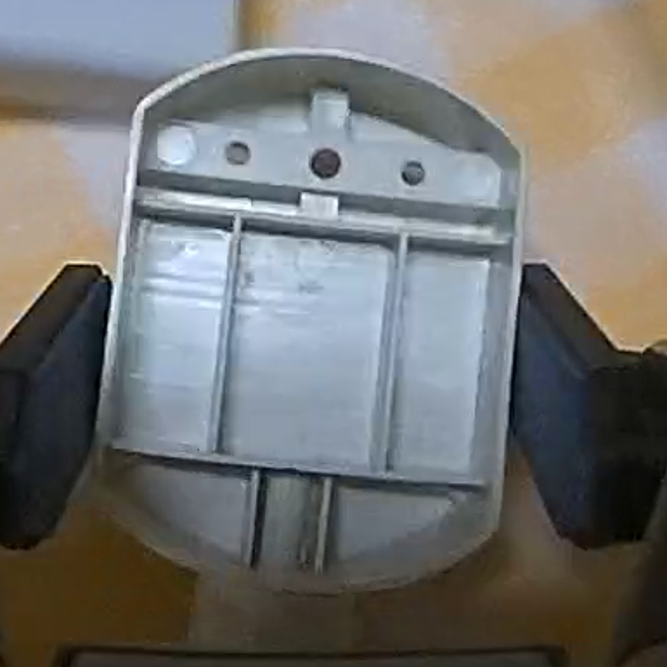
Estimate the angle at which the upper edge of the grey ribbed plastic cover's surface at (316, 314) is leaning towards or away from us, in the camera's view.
5 degrees away from us

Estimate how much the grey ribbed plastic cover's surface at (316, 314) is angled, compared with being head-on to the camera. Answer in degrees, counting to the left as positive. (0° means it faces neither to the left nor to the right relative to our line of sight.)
-1

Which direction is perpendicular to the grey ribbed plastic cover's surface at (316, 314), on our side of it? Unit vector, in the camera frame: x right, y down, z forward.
(0.03, -0.07, -1.00)

